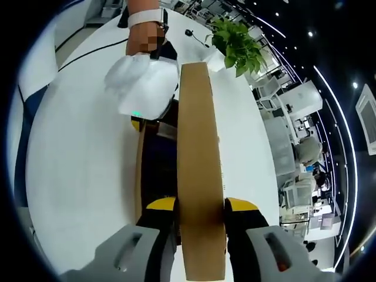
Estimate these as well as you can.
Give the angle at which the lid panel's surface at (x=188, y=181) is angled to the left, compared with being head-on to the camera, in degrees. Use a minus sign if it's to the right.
9
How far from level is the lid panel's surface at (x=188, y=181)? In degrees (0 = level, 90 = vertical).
42°
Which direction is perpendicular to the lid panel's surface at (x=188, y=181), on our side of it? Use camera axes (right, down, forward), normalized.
(-0.15, -0.43, -0.89)
